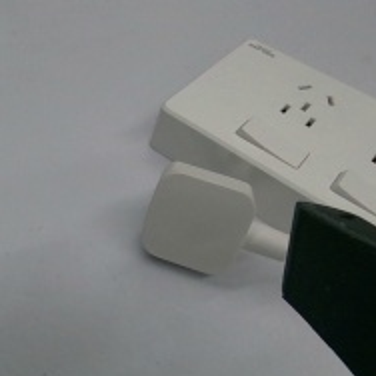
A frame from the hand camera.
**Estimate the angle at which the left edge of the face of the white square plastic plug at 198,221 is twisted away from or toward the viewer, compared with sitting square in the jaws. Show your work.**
Normal (right, down, forward): [-0.07, 0.32, -0.95]
Line between the fingertips: [0.98, 0.01, 0.20]
Result: 14 degrees away

